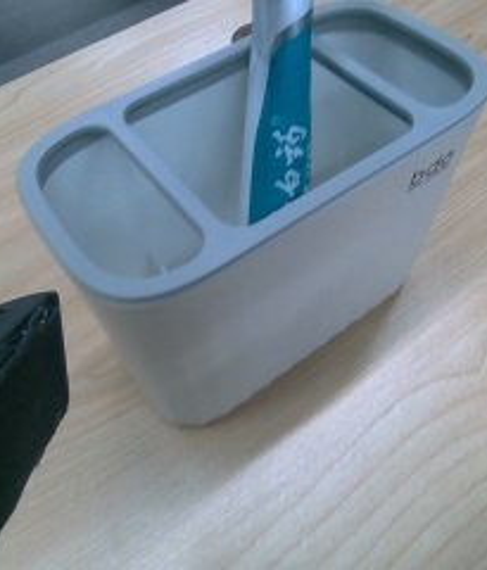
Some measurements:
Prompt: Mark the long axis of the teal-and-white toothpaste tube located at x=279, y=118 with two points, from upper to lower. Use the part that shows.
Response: x=281, y=1 and x=276, y=223

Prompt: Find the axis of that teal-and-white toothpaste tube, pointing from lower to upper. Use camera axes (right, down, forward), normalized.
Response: x=0.00, y=-0.94, z=-0.34

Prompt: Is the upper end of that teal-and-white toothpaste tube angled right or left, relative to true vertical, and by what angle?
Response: left by 1 degree

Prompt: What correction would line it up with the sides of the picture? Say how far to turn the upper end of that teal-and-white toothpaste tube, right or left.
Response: turn it left by 1 degree

